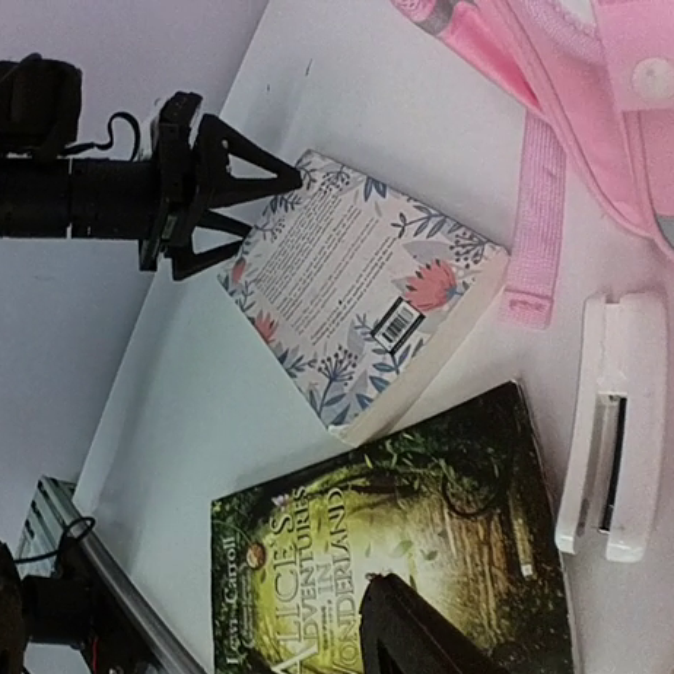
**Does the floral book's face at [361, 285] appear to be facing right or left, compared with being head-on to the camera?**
left

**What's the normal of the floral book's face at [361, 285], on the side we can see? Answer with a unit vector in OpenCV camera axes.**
[-0.59, -0.35, -0.72]

